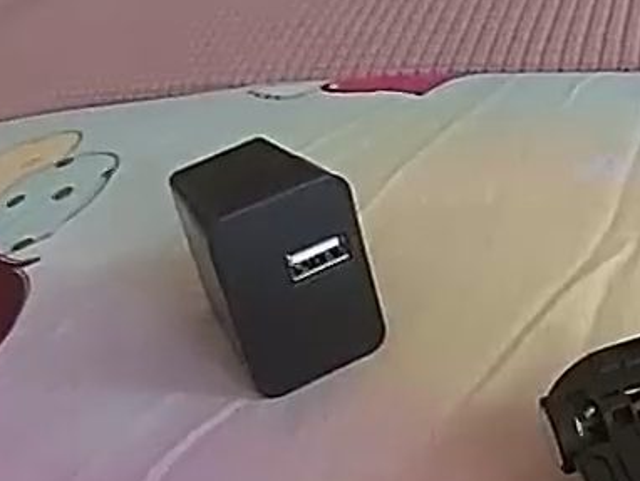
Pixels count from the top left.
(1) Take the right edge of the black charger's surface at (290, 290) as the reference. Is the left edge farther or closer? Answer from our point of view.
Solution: closer
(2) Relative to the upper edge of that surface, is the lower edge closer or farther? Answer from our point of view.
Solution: farther
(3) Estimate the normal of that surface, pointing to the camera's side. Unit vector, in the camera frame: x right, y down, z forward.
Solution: x=0.29, y=0.26, z=-0.92
